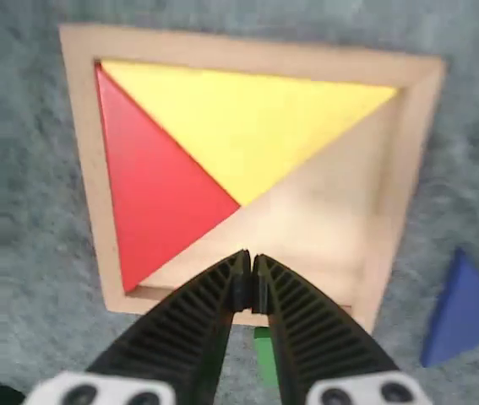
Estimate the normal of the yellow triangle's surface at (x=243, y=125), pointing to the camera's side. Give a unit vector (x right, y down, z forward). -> [-0.12, 0.47, -0.87]
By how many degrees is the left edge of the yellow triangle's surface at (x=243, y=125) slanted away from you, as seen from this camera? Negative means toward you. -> 7
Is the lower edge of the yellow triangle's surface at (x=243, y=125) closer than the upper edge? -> no
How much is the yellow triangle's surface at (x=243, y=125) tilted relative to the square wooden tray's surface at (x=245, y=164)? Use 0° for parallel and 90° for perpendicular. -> 2°
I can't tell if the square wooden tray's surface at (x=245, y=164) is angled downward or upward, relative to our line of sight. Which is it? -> downward
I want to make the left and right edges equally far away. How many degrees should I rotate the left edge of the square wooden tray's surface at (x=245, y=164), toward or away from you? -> turn it toward me by 5°
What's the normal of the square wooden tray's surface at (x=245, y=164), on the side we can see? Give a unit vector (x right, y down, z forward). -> [-0.09, 0.49, -0.87]
